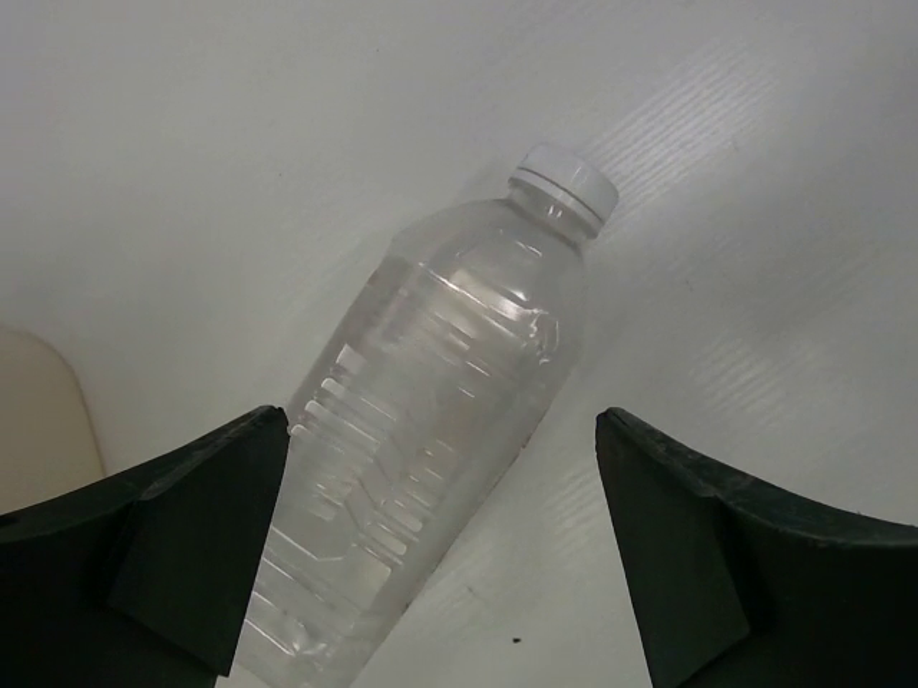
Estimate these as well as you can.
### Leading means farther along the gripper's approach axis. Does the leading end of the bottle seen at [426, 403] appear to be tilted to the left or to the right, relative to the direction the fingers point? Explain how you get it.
Ends: upper [569, 152]; lower [267, 683]
Axis, lower to upper (right, down, forward): (0.49, -0.87, -0.05)
Fingers: (0.00, -0.77, 0.64)
Result: right

